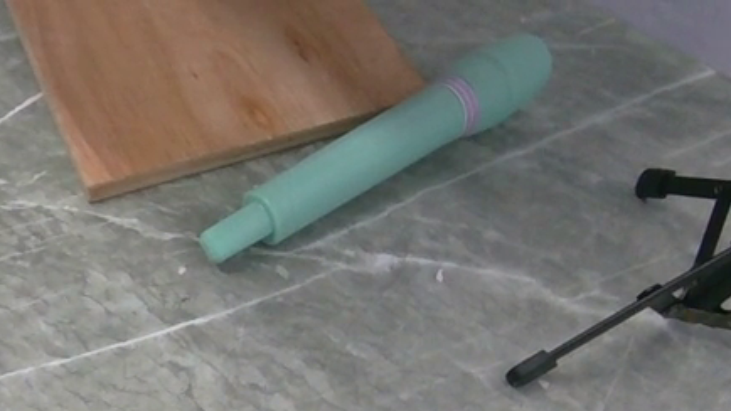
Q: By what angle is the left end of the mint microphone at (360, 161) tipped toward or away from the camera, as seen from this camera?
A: toward the camera by 36°
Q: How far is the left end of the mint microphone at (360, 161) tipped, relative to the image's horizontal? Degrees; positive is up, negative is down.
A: -30
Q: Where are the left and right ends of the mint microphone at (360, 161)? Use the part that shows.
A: (205, 251) and (549, 51)
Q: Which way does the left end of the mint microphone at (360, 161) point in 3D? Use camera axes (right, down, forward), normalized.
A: (-0.72, 0.42, -0.54)
